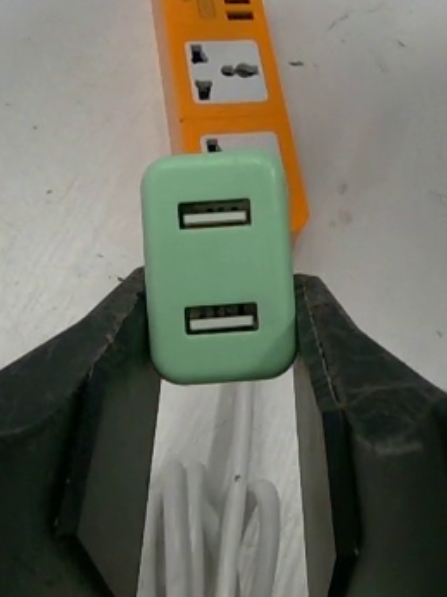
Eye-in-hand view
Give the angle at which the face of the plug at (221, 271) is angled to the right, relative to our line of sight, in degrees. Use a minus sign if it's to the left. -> 0
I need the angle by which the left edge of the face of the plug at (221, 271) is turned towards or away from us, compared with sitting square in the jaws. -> 3 degrees towards.
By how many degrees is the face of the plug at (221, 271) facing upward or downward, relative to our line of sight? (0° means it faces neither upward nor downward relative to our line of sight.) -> 0 degrees.
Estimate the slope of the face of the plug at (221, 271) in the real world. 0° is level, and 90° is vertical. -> 21 degrees.
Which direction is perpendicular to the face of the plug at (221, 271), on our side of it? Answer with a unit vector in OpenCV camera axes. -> [0.00, 0.03, -1.00]
